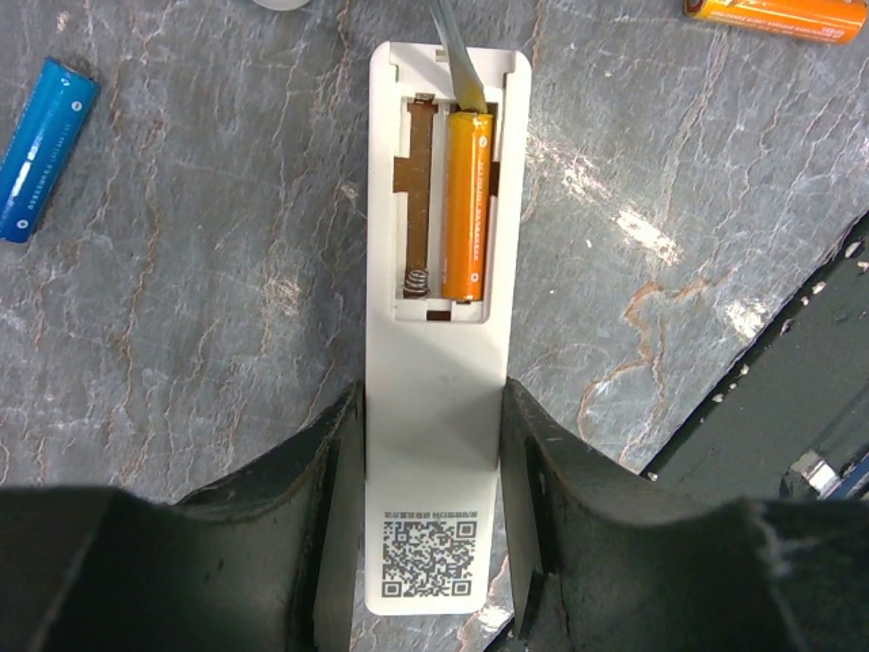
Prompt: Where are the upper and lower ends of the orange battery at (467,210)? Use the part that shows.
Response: (473,112) and (461,301)

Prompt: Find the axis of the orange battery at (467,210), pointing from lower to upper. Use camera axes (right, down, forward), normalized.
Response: [0.05, -0.97, -0.25]

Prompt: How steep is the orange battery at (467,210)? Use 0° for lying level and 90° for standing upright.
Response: 1°

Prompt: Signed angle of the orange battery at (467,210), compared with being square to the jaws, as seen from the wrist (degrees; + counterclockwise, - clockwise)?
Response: -4

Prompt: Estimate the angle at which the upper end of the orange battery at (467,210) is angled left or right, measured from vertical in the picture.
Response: 3° right

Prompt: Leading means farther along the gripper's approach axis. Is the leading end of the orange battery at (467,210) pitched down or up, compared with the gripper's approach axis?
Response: up

